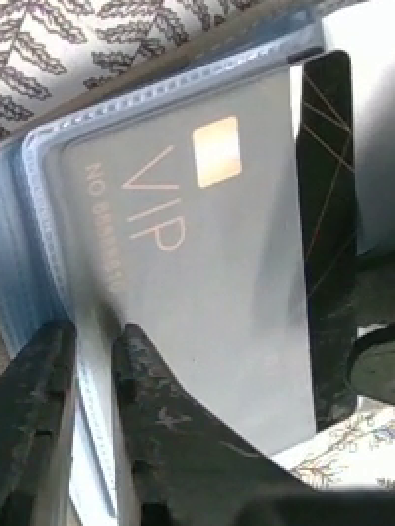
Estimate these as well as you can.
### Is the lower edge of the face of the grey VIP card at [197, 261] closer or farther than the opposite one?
farther

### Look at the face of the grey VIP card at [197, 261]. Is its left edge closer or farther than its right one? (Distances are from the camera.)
closer

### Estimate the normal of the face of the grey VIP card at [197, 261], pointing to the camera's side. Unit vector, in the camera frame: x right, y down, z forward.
x=0.49, y=0.43, z=-0.76

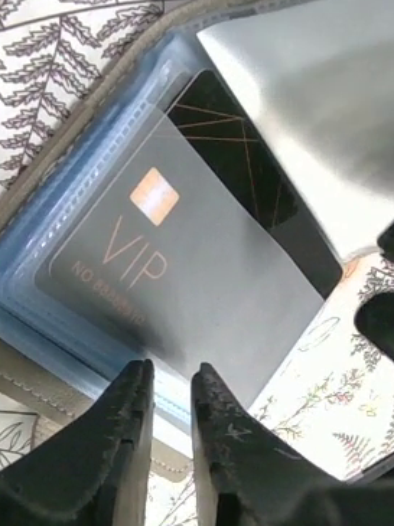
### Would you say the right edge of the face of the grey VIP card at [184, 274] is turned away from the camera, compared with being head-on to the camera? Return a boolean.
true

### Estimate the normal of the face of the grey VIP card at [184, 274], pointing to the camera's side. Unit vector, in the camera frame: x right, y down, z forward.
x=0.59, y=0.31, z=-0.75

